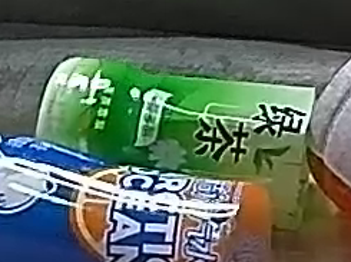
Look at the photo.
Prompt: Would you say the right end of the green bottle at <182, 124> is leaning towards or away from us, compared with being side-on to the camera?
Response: Towards

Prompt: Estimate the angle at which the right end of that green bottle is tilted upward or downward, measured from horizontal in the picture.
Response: Down by 9 degrees

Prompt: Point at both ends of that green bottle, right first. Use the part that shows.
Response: <323, 145> and <41, 100>

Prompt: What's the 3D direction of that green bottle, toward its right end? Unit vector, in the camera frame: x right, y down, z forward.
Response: (0.97, 0.16, -0.20)

